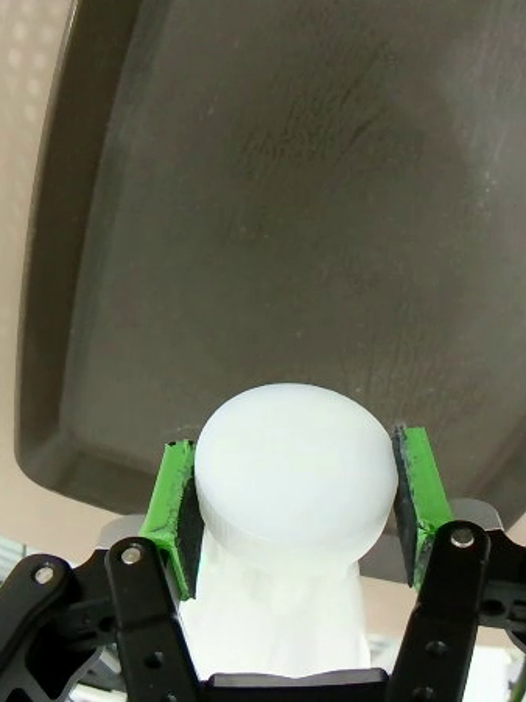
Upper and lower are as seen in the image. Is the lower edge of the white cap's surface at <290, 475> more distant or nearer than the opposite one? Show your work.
Normal (right, down, forward): [0.02, -0.68, -0.73]
Result: nearer

